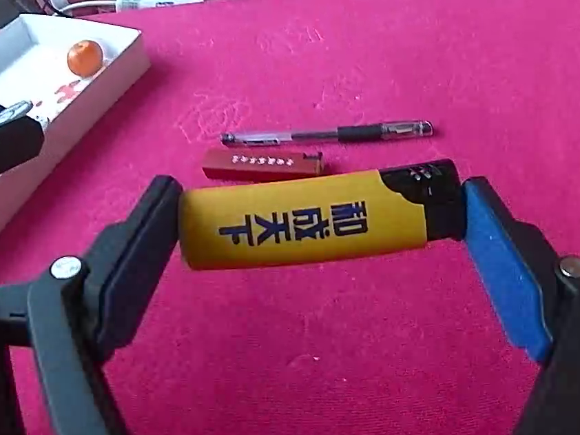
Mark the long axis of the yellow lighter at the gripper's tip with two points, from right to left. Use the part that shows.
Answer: (463, 193) and (178, 234)
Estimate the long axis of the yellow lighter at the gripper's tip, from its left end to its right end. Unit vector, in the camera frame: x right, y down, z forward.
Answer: [0.99, -0.13, -0.09]
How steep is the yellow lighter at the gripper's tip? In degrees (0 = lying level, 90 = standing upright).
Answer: 2°.
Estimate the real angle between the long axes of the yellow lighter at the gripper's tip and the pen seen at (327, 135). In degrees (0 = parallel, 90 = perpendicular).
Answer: 12°.
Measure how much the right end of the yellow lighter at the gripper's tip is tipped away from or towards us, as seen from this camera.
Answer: 1° towards us.
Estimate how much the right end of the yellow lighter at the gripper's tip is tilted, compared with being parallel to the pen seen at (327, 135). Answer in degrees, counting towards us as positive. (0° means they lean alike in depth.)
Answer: -9
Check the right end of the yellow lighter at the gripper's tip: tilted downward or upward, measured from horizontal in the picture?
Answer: Upward.
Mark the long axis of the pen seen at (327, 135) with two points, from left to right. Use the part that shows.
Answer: (221, 140) and (432, 127)
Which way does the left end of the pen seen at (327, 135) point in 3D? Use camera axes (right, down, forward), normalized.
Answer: [-0.97, 0.01, 0.26]
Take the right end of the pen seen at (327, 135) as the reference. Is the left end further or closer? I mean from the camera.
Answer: Further.
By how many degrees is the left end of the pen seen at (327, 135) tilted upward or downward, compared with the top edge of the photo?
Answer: 3° downward.
